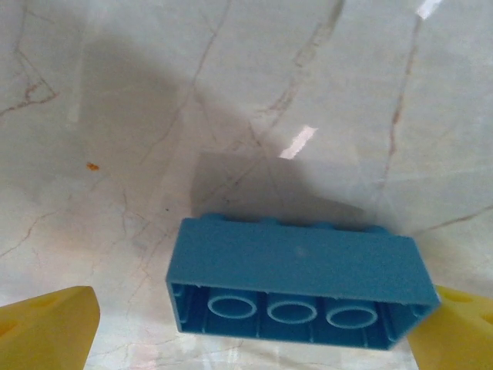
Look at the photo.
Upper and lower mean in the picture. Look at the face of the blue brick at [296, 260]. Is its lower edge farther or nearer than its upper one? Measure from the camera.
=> nearer
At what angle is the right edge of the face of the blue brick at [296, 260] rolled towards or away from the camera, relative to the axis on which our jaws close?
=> away by 4°
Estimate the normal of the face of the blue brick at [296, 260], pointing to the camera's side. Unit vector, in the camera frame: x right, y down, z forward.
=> x=0.06, y=-0.65, z=-0.75
